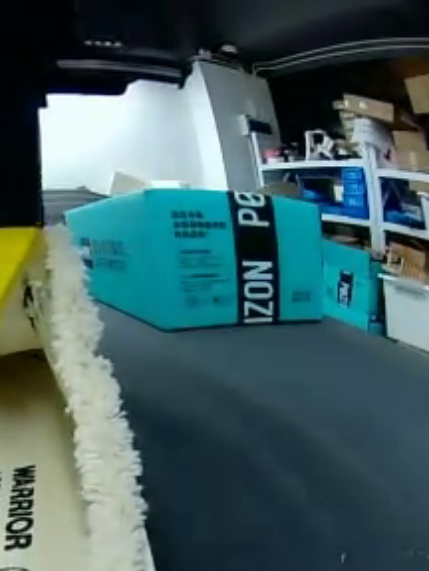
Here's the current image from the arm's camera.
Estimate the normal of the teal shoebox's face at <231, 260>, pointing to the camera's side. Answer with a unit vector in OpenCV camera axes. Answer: (0.52, 0.12, -0.84)
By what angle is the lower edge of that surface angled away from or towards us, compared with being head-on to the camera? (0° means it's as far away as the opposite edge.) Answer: away from us by 5 degrees
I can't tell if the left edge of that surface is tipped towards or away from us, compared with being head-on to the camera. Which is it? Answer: towards us
